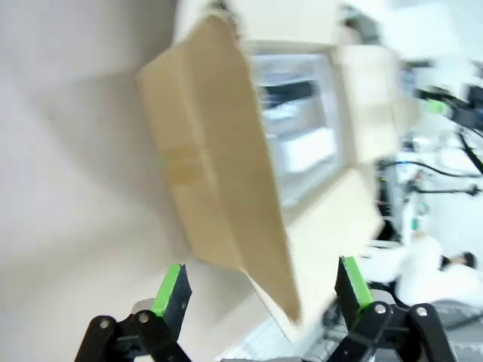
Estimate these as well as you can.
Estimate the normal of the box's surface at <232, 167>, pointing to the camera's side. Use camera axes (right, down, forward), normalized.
[-0.71, 0.36, -0.60]
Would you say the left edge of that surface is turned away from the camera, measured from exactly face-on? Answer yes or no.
yes
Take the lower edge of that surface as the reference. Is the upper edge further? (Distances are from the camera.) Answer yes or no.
no
